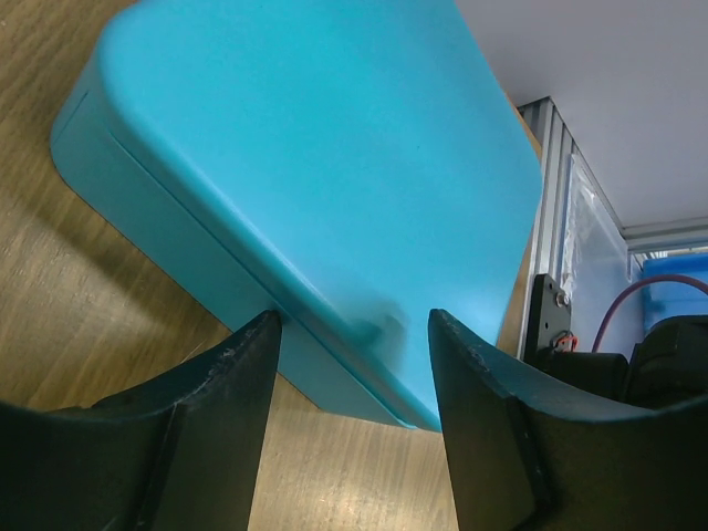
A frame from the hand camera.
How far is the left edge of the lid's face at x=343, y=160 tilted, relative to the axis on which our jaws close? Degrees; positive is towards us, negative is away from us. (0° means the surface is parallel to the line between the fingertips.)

41

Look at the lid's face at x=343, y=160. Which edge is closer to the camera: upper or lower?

The lower edge

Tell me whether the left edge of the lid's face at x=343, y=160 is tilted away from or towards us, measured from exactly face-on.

Towards us

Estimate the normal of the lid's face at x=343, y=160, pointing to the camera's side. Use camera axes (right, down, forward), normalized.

x=0.65, y=-0.14, z=-0.75

